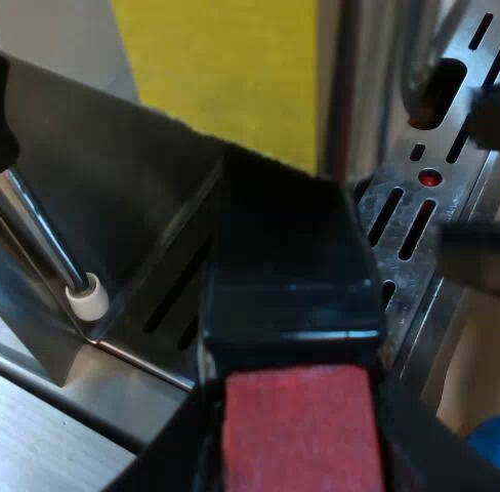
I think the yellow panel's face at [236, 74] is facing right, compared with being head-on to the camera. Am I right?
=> No
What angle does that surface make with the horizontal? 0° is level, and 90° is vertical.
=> 87 degrees
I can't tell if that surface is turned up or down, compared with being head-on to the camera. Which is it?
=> Down
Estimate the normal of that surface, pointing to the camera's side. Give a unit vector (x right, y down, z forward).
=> (-0.41, 0.73, -0.55)
